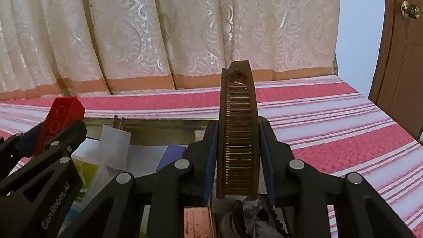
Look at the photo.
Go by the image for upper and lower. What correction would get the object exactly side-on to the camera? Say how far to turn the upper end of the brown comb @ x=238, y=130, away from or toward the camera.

Turn it 29 deg toward the camera

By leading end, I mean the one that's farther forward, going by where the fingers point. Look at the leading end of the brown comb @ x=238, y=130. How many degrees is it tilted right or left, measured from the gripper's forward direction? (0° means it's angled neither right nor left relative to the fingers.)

0 deg

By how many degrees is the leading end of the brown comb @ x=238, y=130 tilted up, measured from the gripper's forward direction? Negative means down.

34

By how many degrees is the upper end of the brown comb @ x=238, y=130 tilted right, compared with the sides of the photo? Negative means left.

0

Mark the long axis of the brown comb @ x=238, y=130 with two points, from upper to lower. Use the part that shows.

x=237, y=60 and x=238, y=199

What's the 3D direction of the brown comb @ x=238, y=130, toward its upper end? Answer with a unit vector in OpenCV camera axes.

[0.07, -0.88, 0.47]

